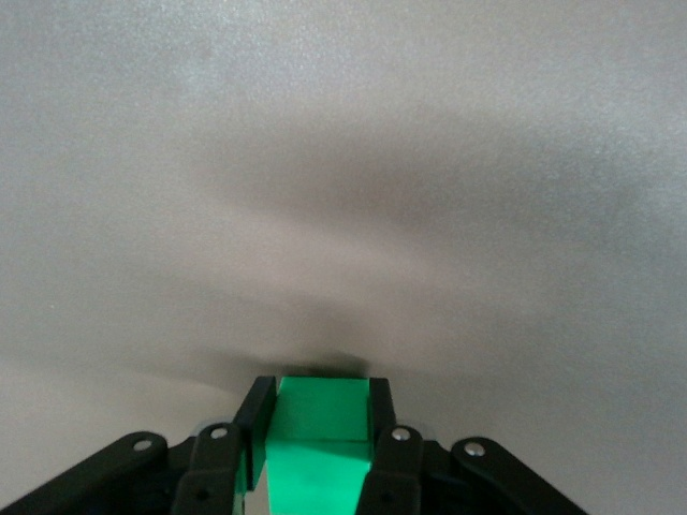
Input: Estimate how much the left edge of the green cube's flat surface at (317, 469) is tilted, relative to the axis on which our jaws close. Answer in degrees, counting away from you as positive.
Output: 2
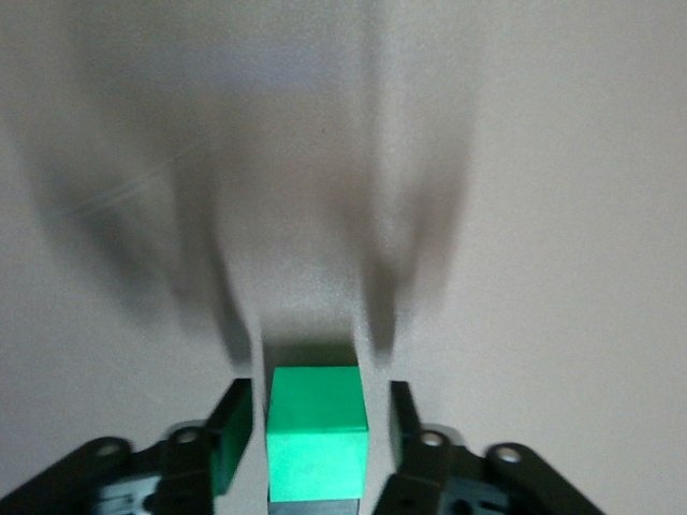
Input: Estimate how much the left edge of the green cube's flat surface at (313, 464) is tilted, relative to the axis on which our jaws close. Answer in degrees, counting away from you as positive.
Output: -4
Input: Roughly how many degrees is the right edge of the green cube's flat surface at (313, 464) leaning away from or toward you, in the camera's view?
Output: Away by 1°.
